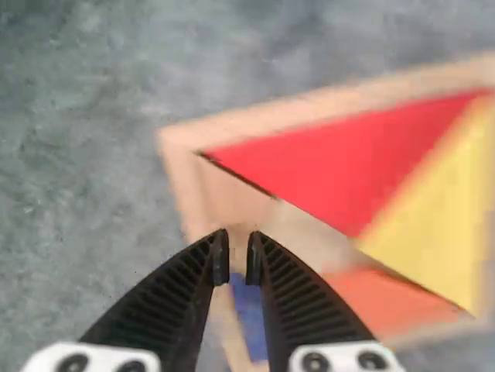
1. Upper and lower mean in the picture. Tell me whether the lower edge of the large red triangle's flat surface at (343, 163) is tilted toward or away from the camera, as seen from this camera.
Away
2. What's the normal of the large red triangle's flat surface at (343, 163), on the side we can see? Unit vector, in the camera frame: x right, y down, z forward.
x=0.07, y=0.31, z=-0.95
